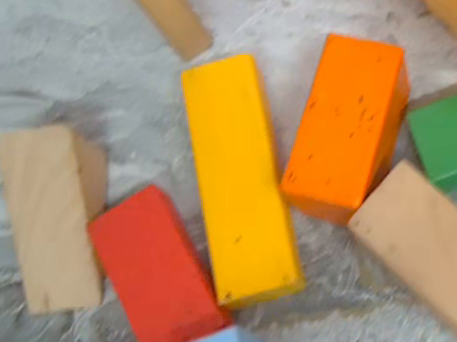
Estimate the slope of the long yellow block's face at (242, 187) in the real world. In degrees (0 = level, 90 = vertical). 0 degrees
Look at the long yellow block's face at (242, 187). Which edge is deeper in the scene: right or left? The left edge
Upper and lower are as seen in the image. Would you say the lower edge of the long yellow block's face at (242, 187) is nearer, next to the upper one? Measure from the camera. Yes
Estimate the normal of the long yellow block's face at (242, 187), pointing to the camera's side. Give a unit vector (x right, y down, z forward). [-0.36, -0.35, -0.86]
